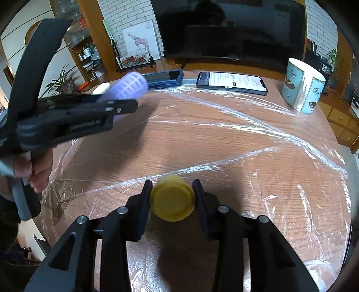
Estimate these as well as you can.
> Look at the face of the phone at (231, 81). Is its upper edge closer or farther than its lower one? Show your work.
Normal (right, down, forward): (-0.17, -0.58, -0.80)
Result: farther
